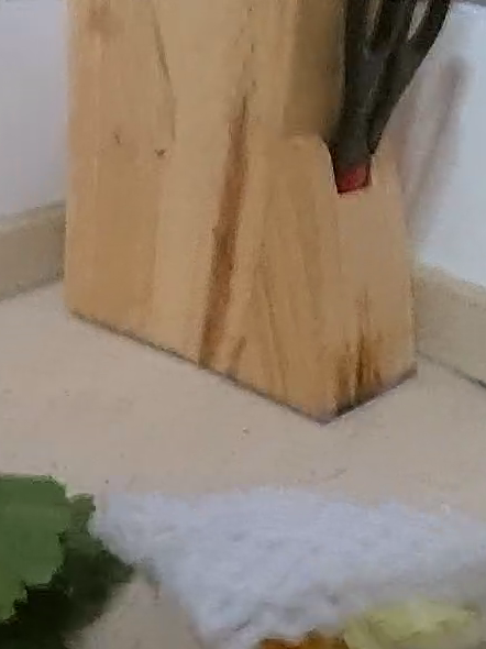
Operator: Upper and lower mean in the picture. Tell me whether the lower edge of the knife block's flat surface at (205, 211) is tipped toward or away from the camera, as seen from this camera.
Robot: Away.
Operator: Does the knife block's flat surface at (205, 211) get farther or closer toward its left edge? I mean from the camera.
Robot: Farther.
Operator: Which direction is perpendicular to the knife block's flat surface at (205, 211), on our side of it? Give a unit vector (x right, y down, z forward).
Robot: (-0.63, 0.28, -0.73)
